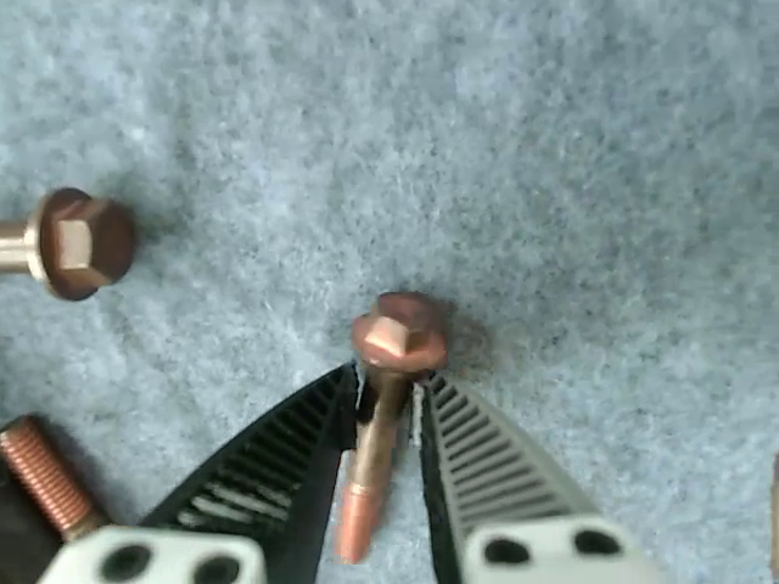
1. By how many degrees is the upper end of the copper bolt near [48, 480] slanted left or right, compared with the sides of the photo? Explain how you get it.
Ends: upper [7, 425]; lower [88, 535]
Result: 36 degrees left.
